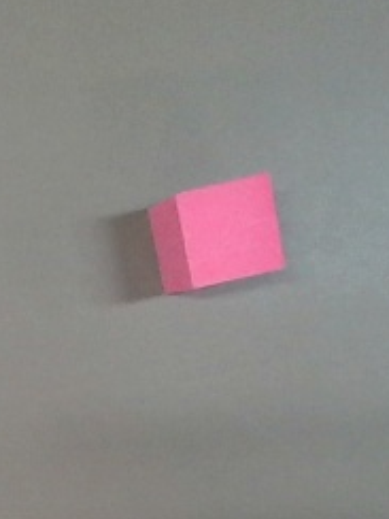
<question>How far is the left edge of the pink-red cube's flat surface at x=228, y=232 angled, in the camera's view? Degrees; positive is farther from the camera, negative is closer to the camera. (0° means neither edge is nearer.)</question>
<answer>-19</answer>
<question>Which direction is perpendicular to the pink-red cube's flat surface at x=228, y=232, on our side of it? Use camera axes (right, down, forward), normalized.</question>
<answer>x=0.29, y=-0.09, z=-0.95</answer>
